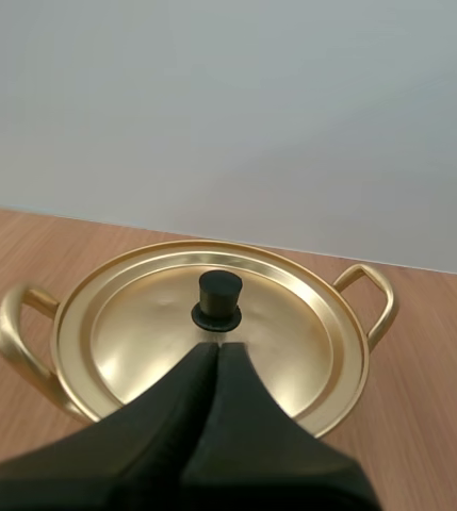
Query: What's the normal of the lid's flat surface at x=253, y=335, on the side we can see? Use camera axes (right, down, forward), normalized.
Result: x=0.16, y=-0.84, z=-0.51
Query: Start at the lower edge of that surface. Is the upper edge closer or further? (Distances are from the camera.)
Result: further
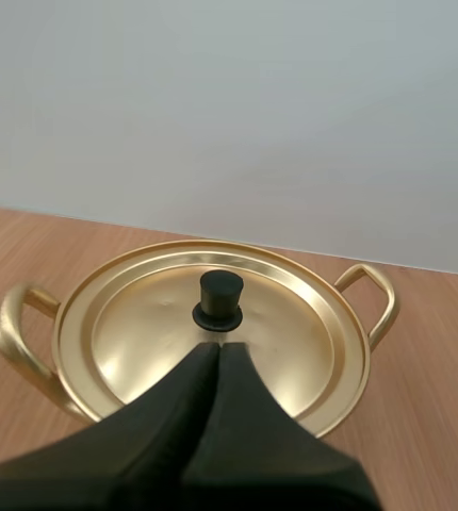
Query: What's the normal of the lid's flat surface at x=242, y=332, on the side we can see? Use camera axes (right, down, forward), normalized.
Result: x=0.03, y=-0.83, z=-0.55
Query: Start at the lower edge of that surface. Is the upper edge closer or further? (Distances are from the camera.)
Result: further
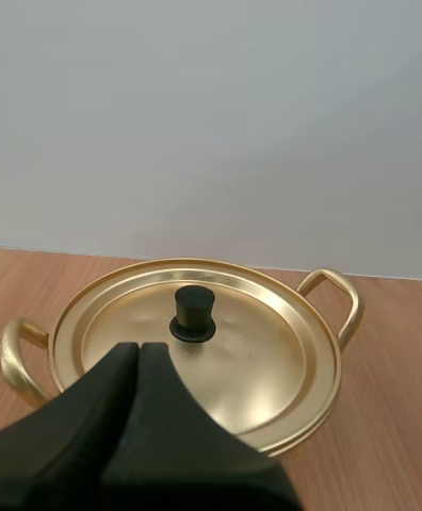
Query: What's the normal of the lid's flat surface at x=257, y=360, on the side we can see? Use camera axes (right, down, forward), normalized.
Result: x=0.13, y=-0.88, z=-0.45
